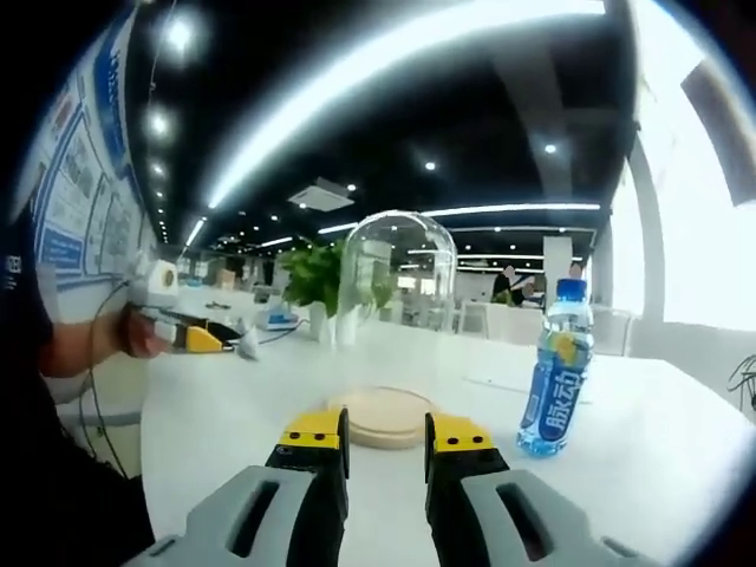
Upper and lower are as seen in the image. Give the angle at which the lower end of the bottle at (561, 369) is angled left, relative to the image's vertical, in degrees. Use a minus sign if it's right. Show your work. Ends: lower (531, 455); upper (576, 279)
Result: 14
